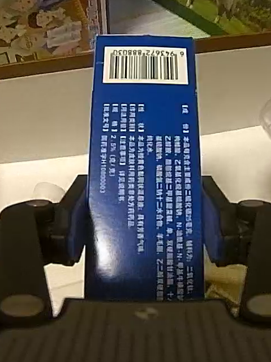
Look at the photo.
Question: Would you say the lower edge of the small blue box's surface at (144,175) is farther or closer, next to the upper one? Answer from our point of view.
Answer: Closer

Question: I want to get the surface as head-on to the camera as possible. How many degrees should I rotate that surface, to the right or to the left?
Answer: Turn it 2 degrees left

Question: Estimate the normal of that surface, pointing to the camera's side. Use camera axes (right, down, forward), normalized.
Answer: (0.02, -0.23, -0.97)

